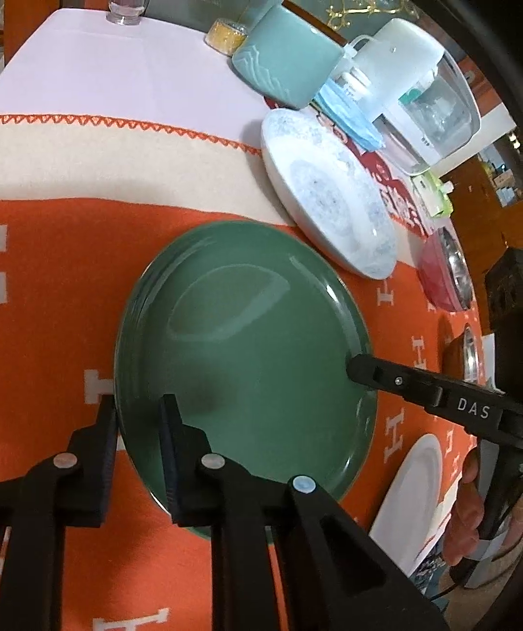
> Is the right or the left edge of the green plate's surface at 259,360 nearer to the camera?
the left edge
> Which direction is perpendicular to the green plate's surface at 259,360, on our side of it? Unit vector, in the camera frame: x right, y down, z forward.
[0.58, -0.22, -0.79]
